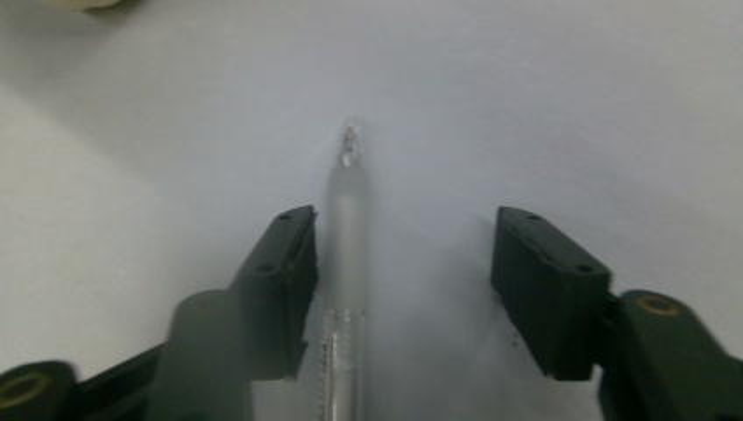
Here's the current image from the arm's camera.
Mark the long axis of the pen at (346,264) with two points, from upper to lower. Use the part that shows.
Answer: (349,123) and (342,420)
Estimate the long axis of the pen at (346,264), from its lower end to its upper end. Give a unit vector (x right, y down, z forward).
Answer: (0.00, -0.96, 0.28)
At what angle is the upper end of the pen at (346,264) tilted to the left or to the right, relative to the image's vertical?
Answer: right by 1 degree
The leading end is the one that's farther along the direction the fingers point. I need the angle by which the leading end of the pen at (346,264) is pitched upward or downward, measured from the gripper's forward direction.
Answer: up by 55 degrees
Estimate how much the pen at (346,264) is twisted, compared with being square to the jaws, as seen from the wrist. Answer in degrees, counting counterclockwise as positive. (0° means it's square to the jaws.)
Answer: 0
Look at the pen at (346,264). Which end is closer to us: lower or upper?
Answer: lower
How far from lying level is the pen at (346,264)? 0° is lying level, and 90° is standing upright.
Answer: 6 degrees
